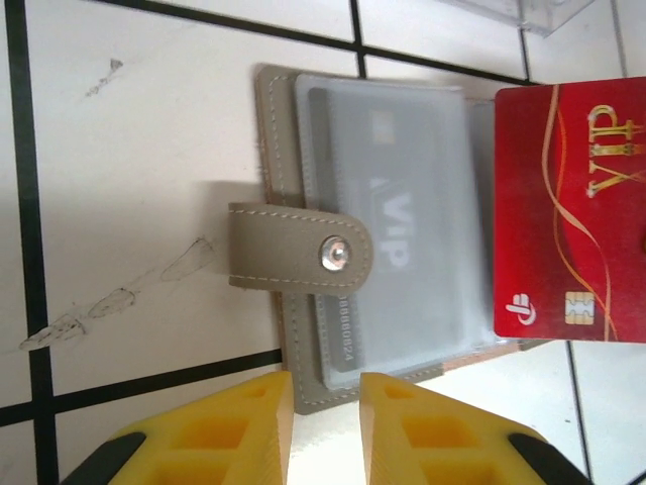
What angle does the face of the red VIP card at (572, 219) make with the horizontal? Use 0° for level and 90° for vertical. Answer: 48°.
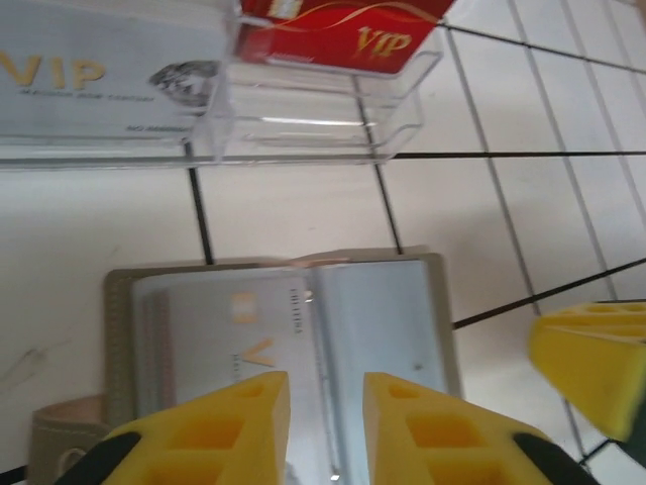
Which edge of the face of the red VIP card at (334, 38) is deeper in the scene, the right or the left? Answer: Right.
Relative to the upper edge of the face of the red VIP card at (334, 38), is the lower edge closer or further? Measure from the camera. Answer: Further.
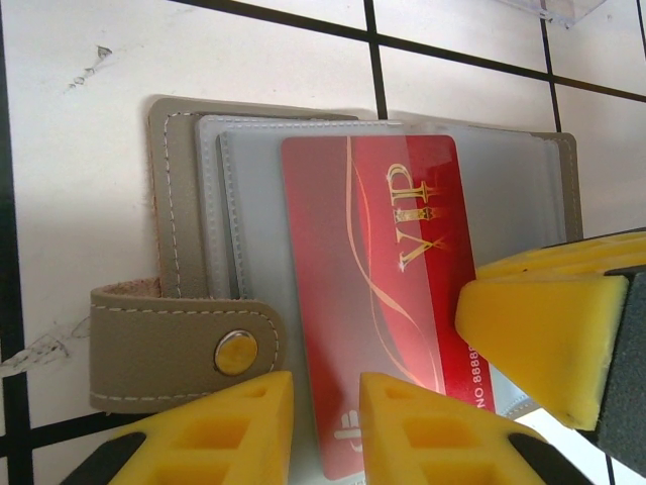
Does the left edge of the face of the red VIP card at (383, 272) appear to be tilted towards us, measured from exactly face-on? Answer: Yes.
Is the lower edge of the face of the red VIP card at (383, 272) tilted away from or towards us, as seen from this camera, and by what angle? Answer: Towards by 1°.
